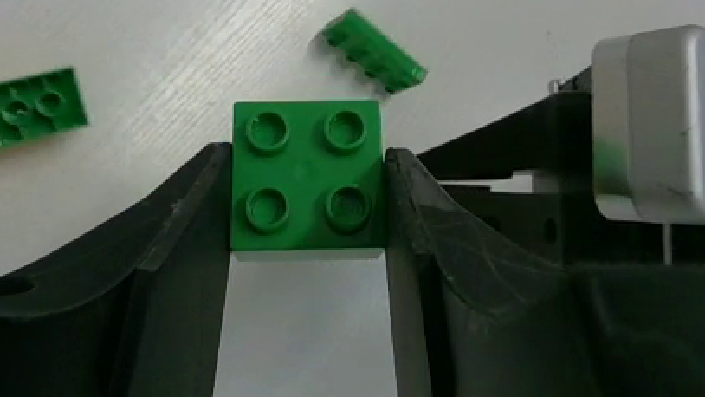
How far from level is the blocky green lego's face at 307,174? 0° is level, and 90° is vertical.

20°

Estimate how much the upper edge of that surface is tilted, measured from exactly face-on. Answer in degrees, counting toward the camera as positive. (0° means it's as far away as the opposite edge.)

-11

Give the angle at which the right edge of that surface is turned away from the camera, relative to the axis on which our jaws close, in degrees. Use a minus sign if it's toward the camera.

3

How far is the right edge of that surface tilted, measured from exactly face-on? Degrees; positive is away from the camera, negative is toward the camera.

0

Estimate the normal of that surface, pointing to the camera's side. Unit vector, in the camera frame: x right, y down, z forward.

(0.07, -0.15, -0.99)

